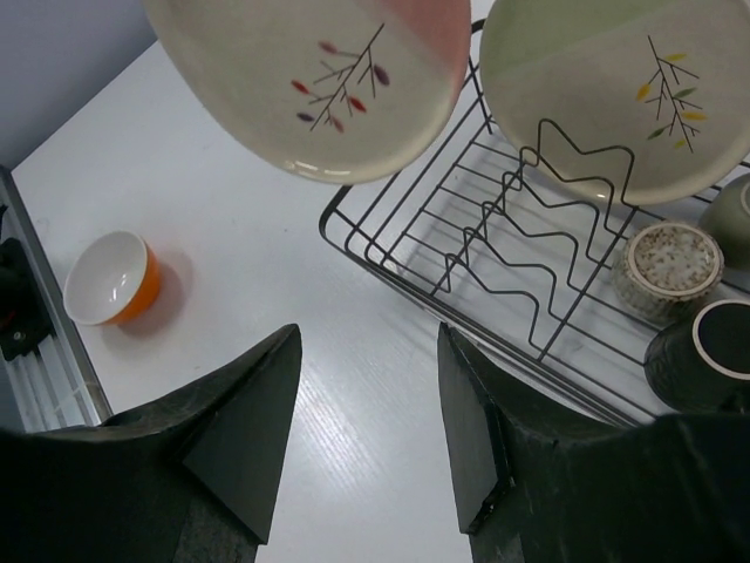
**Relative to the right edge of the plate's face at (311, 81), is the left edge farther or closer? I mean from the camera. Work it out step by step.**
Normal (right, down, forward): (-0.35, 0.68, -0.65)
Result: farther

